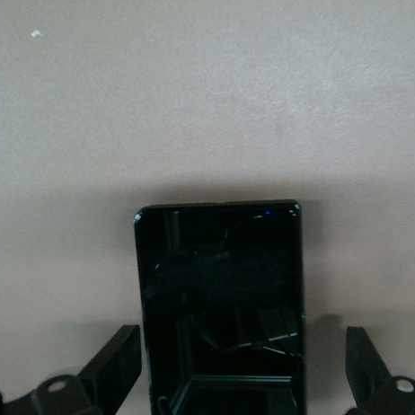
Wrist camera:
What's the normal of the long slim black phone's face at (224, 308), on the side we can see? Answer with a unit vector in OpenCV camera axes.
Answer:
x=-0.20, y=0.15, z=-0.97
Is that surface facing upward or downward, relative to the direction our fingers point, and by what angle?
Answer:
3 degrees downward.
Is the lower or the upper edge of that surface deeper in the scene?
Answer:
The lower edge.
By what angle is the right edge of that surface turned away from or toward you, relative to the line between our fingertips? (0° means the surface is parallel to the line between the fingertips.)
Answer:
2 degrees toward me.
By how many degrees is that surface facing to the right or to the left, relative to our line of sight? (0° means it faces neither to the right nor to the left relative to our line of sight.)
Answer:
9 degrees to the left.
